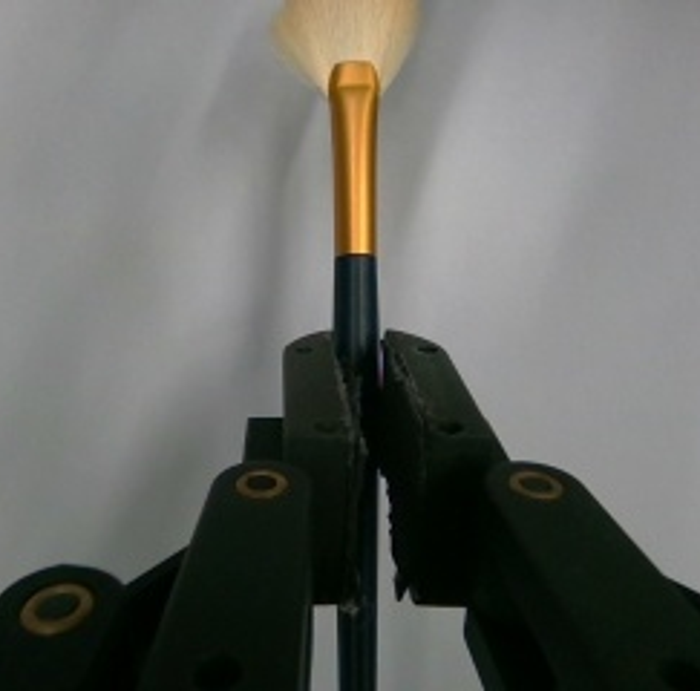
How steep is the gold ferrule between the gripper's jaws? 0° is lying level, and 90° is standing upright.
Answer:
9 degrees.
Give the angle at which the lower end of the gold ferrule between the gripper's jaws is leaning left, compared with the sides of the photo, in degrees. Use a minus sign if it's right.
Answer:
0
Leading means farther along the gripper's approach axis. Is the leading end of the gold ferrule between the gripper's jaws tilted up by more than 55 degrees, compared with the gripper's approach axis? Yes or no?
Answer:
Yes.
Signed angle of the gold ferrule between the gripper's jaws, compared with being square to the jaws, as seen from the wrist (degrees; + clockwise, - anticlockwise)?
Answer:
0
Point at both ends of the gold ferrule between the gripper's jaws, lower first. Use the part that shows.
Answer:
(354, 255) and (355, 62)
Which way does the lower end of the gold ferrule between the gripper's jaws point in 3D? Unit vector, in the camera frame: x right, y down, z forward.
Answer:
[-0.01, 1.00, 0.01]
